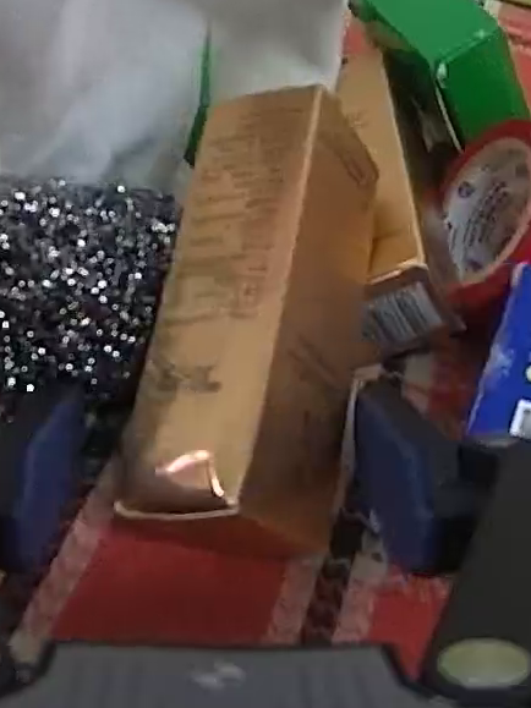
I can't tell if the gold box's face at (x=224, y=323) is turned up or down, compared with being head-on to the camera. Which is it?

Up

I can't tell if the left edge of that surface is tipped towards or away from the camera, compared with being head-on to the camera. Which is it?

Away from the camera

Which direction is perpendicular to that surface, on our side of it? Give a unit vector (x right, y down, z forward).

(-0.29, -0.43, -0.85)

